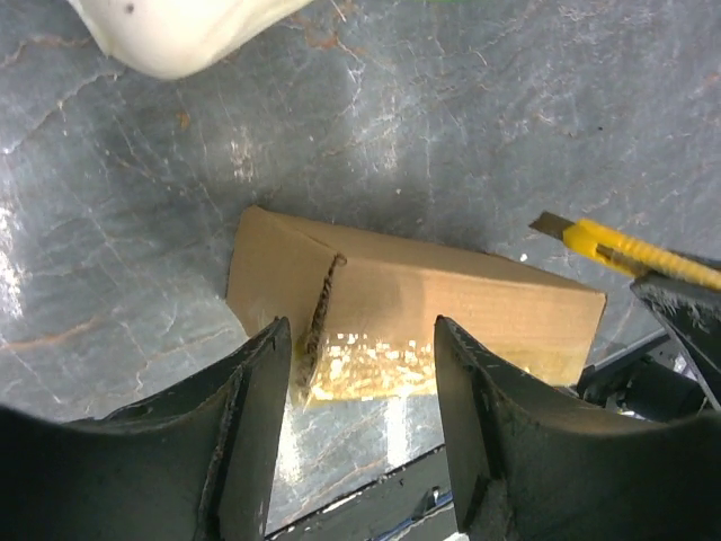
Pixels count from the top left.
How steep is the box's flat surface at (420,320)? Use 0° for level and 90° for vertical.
6°
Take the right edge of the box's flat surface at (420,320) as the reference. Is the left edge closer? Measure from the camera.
yes
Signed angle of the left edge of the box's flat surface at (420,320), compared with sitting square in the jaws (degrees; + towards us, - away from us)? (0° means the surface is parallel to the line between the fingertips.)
33
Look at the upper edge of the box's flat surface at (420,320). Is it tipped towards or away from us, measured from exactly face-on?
towards
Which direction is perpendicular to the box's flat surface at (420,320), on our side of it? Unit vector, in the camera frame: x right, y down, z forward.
[0.53, 0.23, -0.82]
